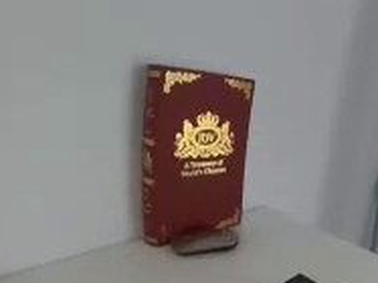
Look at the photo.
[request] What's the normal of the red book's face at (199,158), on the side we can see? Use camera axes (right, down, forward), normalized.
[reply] x=0.43, y=0.17, z=-0.89
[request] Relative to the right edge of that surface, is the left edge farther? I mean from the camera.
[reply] No.
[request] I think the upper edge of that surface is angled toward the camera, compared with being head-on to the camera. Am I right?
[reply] Yes.
